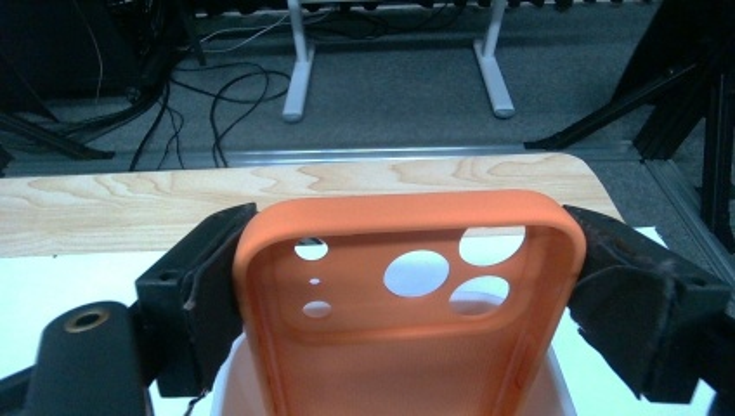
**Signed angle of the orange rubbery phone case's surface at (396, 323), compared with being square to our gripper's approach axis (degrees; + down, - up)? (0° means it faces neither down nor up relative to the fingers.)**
11

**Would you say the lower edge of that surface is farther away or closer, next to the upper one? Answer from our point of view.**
Farther away

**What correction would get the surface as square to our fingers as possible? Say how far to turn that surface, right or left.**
Turn it 4° left

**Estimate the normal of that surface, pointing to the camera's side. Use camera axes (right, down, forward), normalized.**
x=0.07, y=0.48, z=-0.88

